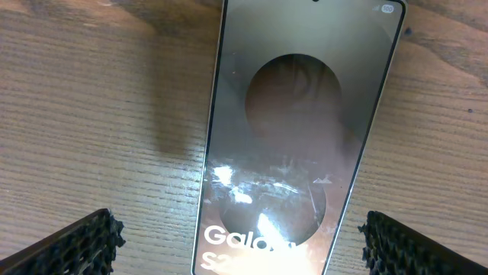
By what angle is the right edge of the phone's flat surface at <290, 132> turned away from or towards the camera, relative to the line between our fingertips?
towards by 2 degrees
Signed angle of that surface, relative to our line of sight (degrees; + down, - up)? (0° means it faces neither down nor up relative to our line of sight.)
15
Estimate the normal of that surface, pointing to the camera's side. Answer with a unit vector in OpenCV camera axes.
[-0.05, 0.27, -0.96]
